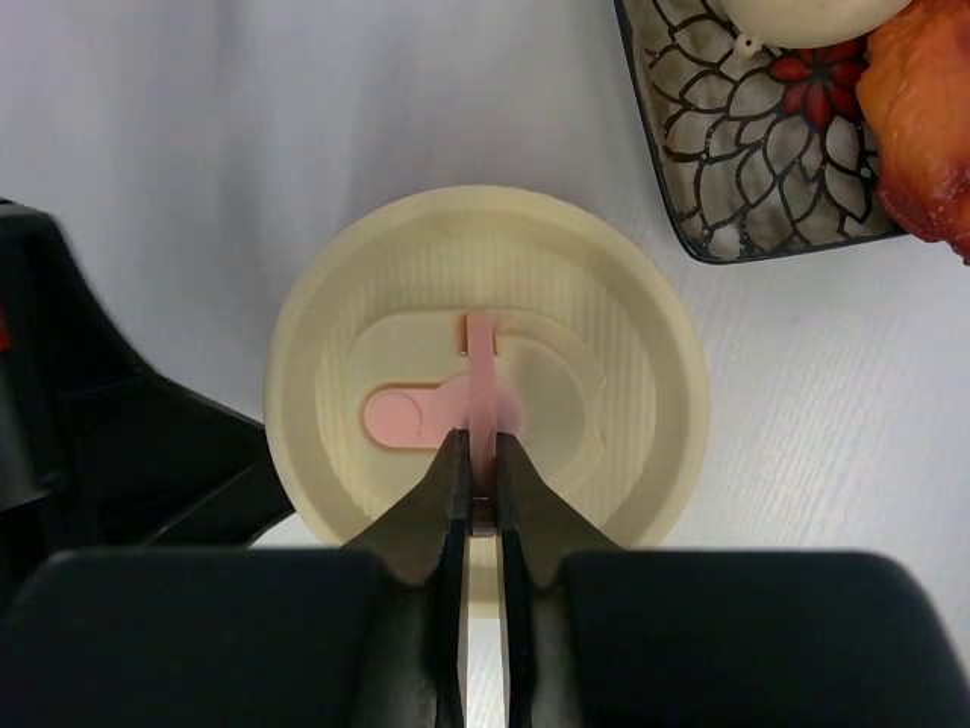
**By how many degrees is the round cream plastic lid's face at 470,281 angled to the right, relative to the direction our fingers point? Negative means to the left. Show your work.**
Normal (right, down, forward): x=-0.10, y=0.21, z=-0.97
Fingers: x=0.00, y=-0.76, z=0.65
Result: -6

